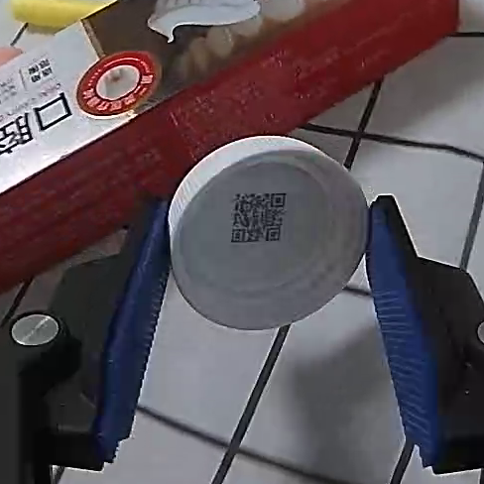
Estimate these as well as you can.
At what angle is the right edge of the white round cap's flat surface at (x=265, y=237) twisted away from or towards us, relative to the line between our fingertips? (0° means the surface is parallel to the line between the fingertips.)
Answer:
11° away from us
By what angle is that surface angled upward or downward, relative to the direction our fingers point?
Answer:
7° downward
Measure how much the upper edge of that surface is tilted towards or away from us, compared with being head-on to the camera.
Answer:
37° towards us
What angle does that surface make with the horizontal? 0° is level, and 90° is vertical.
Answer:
68°
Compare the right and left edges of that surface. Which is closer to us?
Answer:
The left edge
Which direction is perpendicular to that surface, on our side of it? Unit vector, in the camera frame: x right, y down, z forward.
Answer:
(0.16, 0.59, -0.79)
